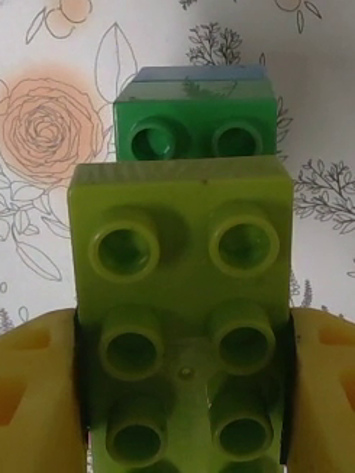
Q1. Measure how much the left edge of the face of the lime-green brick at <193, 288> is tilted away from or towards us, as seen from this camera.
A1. 4° towards

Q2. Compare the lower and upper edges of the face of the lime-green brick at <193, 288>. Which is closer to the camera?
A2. upper

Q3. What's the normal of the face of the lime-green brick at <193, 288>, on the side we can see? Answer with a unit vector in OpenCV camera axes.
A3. [0.03, 0.40, -0.91]

